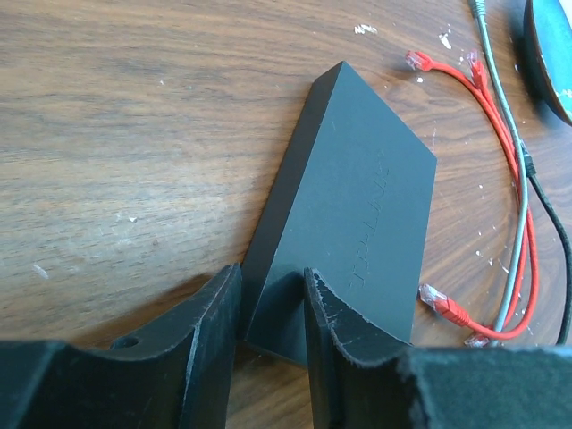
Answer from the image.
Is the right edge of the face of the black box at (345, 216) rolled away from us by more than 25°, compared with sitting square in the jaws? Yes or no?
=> yes
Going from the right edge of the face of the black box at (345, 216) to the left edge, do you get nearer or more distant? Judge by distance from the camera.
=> nearer
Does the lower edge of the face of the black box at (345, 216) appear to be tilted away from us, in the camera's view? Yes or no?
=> no
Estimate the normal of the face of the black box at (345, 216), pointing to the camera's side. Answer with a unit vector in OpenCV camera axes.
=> (0.56, -0.19, -0.81)
